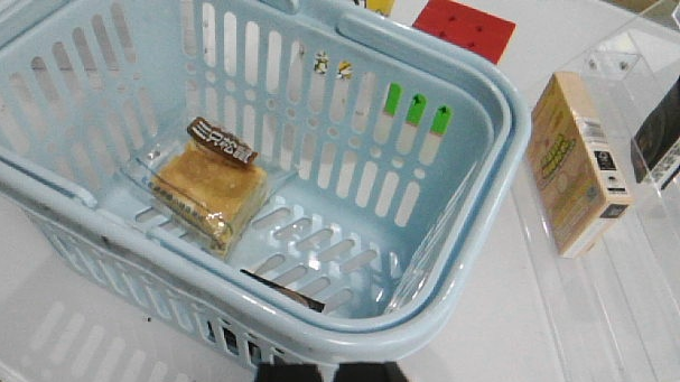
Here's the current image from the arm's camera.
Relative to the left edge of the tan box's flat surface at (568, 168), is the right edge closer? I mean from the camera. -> yes
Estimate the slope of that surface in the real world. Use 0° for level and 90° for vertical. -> 89 deg
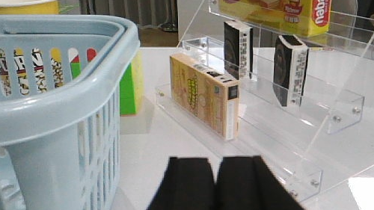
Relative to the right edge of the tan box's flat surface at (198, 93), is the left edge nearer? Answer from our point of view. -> no
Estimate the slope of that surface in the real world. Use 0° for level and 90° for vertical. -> 89 deg
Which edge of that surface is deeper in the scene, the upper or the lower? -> lower
